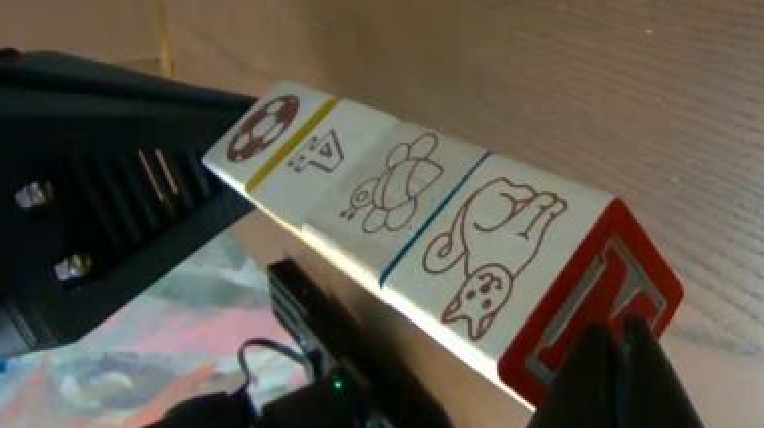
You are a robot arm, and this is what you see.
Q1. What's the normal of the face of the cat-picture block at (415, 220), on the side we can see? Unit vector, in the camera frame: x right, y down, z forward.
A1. x=-0.60, y=-0.54, z=-0.59

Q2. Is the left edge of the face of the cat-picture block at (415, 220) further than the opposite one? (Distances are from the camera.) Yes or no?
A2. Yes.

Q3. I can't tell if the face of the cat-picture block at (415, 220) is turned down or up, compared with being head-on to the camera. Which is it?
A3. Up.

